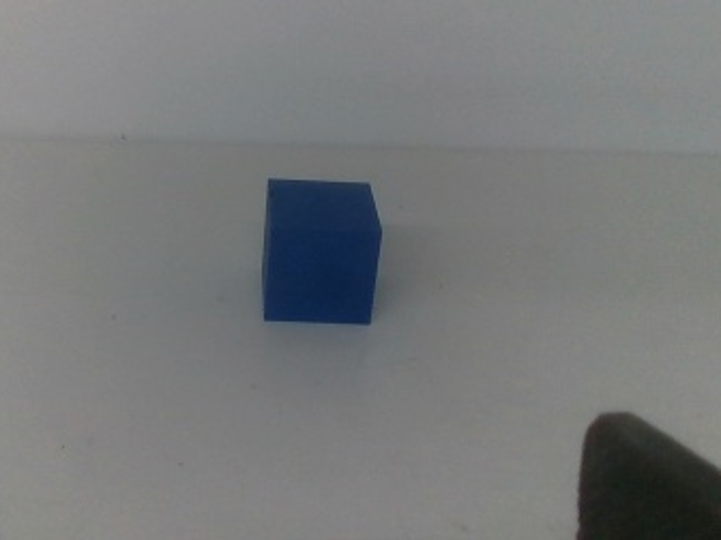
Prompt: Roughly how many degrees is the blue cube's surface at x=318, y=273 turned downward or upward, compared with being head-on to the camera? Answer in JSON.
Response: {"direction": "down", "degrees": 35}

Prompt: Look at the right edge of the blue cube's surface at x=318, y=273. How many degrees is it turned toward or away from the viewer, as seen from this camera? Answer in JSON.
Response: {"direction": "away", "degrees": 3}

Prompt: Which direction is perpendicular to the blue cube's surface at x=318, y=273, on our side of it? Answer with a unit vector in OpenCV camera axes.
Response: (0.08, 0.56, -0.82)

